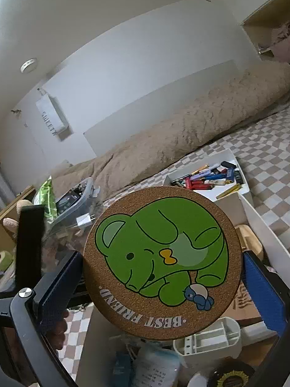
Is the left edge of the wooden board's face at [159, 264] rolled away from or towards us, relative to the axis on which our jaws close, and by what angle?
away by 1 degree

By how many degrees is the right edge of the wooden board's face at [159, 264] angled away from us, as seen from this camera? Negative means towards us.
-2

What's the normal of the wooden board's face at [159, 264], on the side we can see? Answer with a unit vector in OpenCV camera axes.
[-0.10, -0.49, -0.87]

